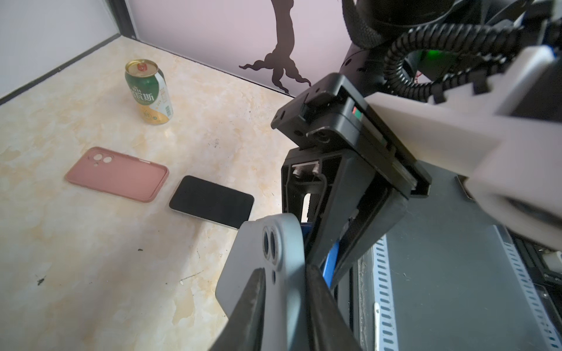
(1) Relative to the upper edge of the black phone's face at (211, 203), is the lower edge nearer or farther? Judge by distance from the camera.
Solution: nearer
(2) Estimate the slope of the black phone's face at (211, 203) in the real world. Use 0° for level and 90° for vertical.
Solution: 2°
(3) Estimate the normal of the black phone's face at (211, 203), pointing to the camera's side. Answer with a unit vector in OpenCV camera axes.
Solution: (0.24, -0.52, -0.82)
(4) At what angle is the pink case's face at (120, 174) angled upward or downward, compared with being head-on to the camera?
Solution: up by 35°
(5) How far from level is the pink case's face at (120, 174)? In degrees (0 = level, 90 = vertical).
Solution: 0°
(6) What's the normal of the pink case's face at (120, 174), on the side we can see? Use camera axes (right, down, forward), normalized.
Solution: (0.23, -0.54, -0.81)
